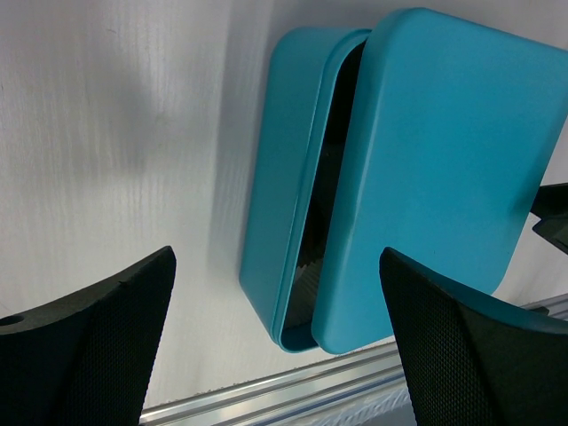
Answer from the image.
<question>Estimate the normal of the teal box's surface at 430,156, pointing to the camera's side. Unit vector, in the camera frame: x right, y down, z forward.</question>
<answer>[0.46, 0.40, -0.80]</answer>
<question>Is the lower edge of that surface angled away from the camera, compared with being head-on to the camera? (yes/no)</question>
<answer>Yes</answer>
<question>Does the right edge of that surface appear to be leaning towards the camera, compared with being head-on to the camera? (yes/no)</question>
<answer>No</answer>
